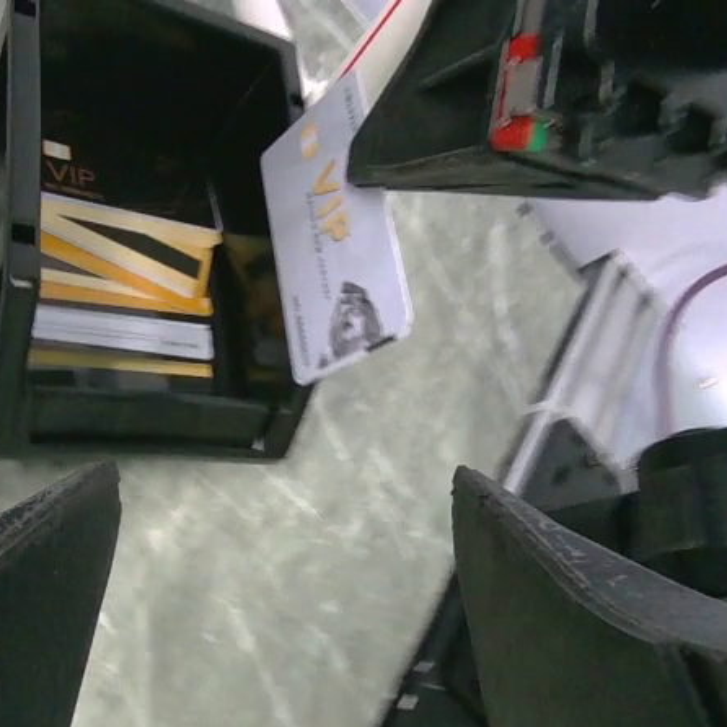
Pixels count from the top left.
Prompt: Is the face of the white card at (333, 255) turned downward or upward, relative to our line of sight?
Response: up

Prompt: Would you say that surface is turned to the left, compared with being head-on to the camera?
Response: yes

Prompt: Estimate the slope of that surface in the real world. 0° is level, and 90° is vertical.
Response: 84 deg

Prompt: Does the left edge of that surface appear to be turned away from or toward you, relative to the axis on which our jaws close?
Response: away

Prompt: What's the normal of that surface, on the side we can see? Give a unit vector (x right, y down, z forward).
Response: x=-0.72, y=-0.09, z=-0.69

